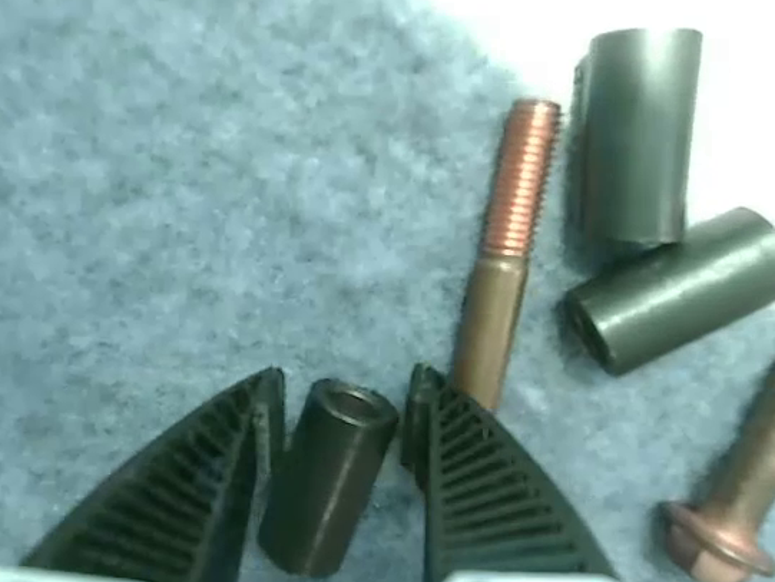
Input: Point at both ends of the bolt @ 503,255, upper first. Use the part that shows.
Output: 536,99 and 473,405
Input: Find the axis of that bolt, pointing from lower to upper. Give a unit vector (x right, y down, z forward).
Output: (0.18, -0.97, -0.16)
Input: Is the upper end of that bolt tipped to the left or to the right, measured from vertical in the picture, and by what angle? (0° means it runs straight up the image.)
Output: 12° right
